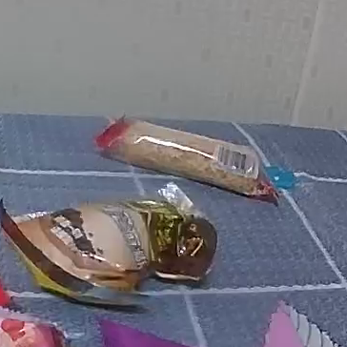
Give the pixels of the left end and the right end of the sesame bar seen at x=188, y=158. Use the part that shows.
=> x=96, y=134 and x=279, y=183
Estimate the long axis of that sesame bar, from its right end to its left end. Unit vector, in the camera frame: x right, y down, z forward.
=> (-0.97, -0.25, 0.04)
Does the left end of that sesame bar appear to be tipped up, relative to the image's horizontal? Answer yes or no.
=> Yes.
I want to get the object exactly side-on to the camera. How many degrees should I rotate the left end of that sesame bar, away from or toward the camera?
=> Turn it toward the camera by 1 degree.
